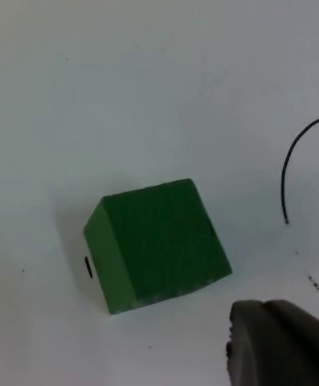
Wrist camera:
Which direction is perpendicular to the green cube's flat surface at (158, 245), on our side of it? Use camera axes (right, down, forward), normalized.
(0.24, -0.39, -0.89)

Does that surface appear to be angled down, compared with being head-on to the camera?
No

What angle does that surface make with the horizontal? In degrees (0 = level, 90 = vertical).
4°

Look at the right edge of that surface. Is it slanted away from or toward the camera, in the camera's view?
Away

